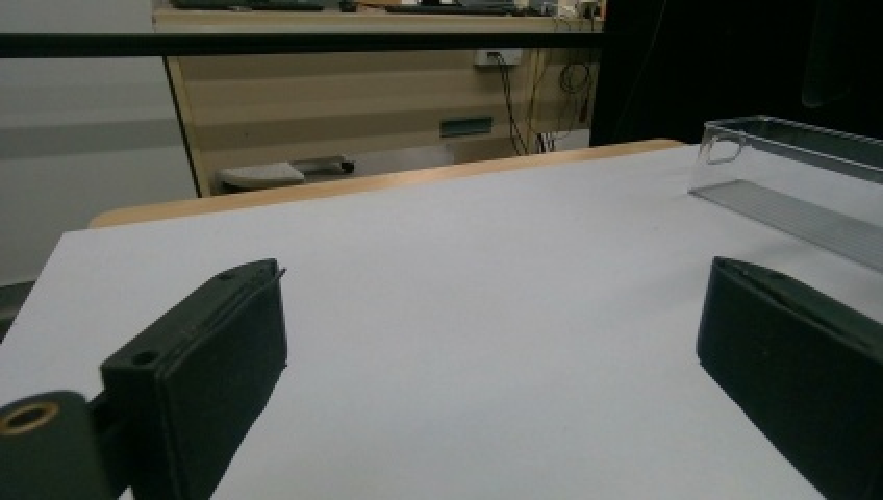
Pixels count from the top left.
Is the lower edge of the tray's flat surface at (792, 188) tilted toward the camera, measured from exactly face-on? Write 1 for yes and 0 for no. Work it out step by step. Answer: Normal (right, down, forward): x=-0.89, y=0.26, z=-0.37
Result: 0
